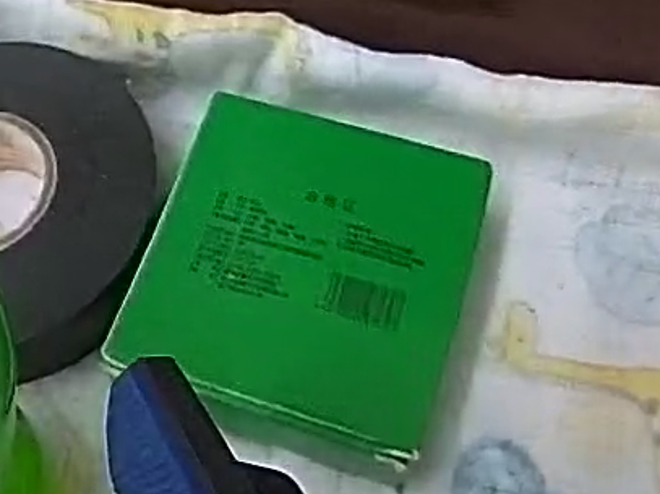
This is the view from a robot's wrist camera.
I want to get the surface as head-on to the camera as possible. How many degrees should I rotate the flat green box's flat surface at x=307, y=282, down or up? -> turn it down by 24°
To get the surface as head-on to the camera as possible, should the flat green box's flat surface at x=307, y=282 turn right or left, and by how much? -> turn it left by 2°
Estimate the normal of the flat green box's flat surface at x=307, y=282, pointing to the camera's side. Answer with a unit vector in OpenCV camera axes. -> x=0.06, y=-0.44, z=-0.90
